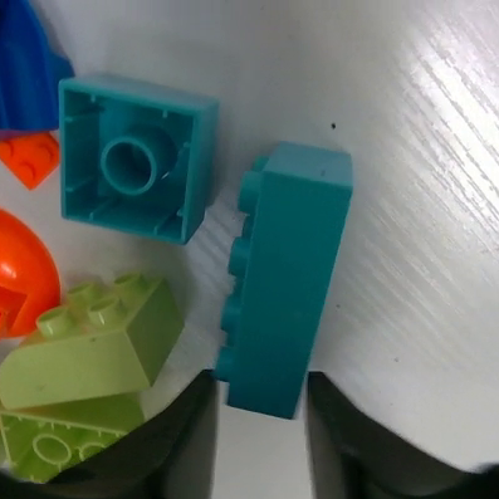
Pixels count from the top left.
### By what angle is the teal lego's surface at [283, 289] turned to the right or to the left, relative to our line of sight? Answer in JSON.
{"direction": "left", "degrees": 6}

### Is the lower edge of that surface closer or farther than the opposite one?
Farther

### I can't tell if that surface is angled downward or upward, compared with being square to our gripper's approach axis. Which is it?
Up

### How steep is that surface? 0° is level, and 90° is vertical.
1°

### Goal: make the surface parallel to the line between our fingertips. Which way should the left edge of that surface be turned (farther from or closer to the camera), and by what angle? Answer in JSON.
{"turn": "closer", "degrees": 7}

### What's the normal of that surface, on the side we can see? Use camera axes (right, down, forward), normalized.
[-0.15, 0.36, -0.92]

